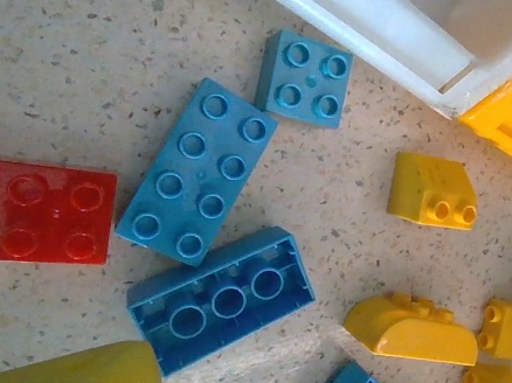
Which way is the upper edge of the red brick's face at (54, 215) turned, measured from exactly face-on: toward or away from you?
Toward.
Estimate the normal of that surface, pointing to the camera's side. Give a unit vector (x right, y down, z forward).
(0.28, 0.11, -0.95)
